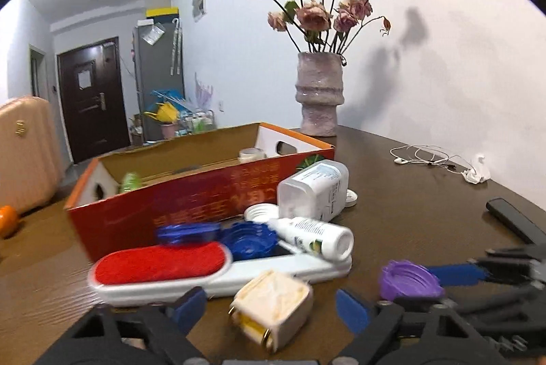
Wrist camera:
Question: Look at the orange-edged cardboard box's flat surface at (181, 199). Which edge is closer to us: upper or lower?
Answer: The upper edge.

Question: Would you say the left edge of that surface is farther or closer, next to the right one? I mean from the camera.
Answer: Closer.

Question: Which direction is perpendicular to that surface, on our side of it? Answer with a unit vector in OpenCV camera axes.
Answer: (0.47, 0.38, -0.79)

